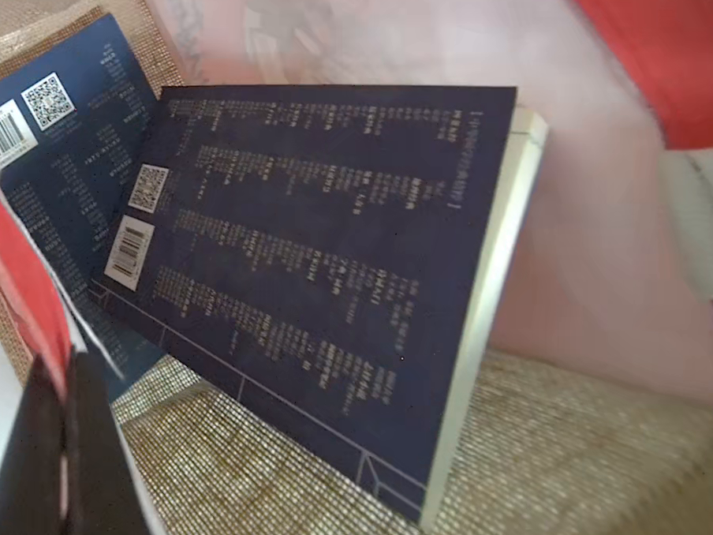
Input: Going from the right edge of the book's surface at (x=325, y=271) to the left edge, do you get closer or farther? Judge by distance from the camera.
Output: Farther
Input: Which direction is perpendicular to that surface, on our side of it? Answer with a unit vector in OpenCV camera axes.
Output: (-0.54, -0.22, -0.81)
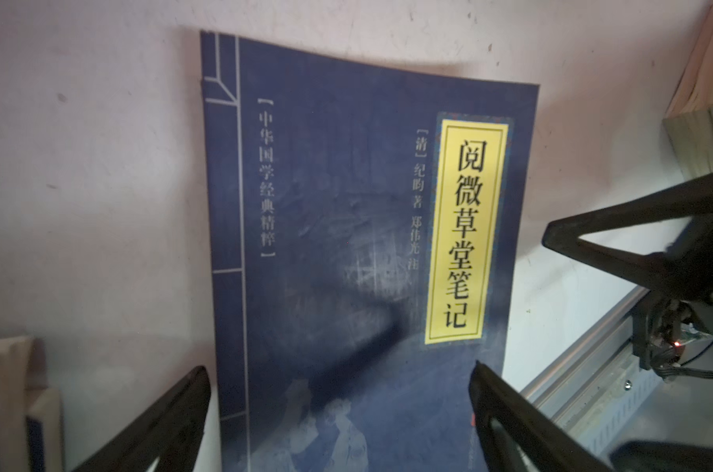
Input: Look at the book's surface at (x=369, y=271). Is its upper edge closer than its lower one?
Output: Yes
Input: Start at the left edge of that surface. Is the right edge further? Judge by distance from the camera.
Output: Yes
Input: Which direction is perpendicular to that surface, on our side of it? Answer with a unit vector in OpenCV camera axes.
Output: (0.37, 0.20, -0.91)
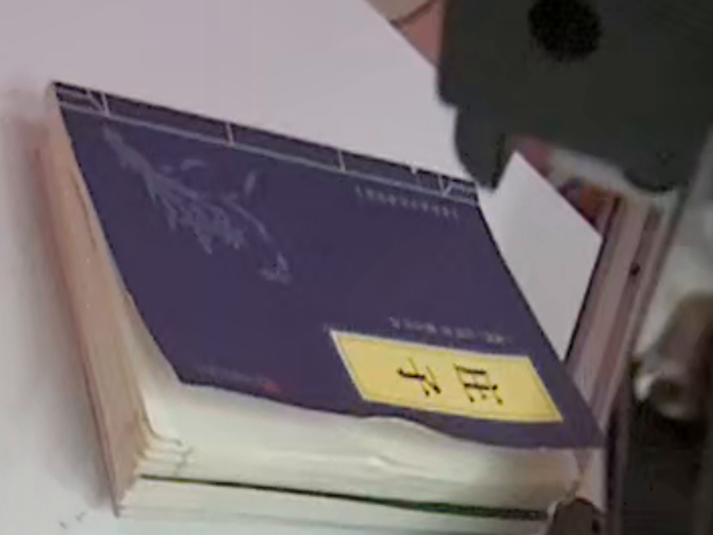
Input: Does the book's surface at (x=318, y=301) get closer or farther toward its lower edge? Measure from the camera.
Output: Closer
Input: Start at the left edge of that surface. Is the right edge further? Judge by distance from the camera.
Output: Yes
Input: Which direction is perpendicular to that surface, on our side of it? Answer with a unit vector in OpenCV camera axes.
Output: (0.50, -0.72, -0.47)
